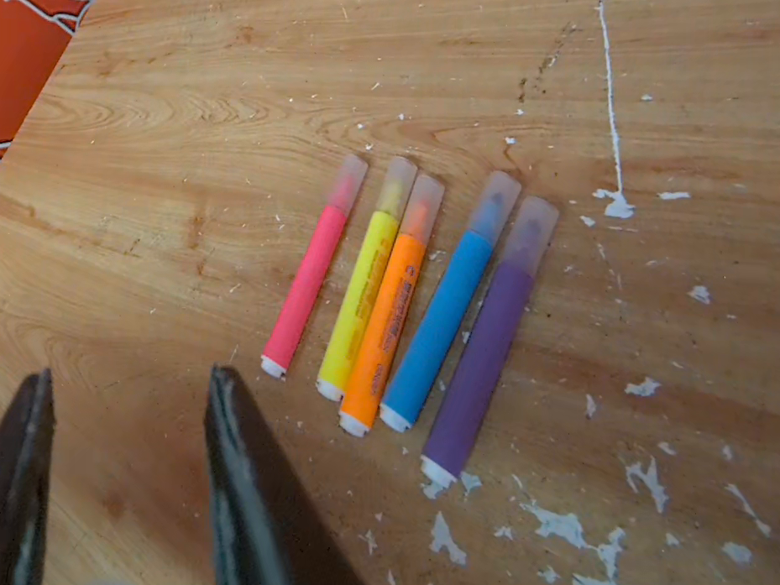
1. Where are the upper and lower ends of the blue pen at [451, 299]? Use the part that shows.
[509, 174] and [391, 427]
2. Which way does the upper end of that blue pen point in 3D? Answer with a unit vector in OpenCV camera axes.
x=0.48, y=-0.85, z=0.20
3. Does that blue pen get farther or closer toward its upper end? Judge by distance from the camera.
farther
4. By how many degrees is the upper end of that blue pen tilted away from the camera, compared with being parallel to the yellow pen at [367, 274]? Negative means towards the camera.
-4
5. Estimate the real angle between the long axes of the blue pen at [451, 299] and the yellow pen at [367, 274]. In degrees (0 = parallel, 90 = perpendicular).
9°
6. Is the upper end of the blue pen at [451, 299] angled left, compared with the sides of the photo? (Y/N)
N
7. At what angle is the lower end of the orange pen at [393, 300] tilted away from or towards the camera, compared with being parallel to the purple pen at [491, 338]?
3° towards
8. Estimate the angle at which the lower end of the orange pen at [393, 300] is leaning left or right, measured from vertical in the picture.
17° left
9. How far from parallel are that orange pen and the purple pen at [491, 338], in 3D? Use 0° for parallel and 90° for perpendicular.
6°
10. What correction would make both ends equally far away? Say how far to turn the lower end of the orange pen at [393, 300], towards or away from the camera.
turn it 16° away from the camera
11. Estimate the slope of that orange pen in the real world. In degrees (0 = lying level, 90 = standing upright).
1°
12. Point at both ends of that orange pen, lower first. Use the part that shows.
[352, 434] and [432, 176]
